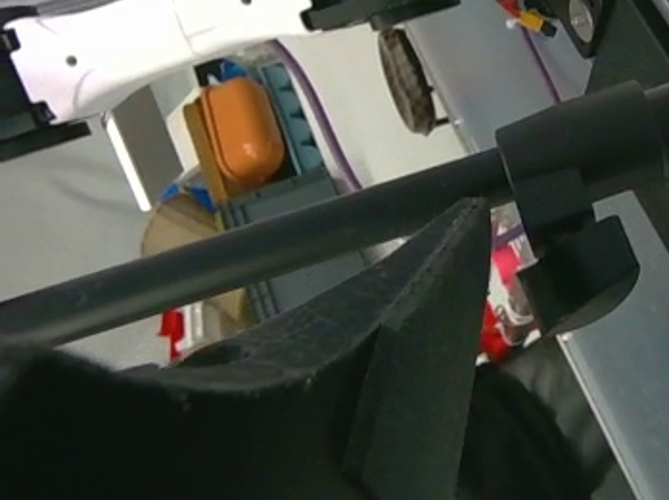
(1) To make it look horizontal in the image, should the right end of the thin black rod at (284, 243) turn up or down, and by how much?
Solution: Turn it 19° down.
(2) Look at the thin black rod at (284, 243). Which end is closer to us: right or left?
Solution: Right.
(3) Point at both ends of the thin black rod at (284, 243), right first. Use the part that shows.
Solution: (503, 169) and (2, 338)
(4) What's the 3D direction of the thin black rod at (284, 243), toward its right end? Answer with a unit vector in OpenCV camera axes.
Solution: [0.91, -0.30, -0.29]
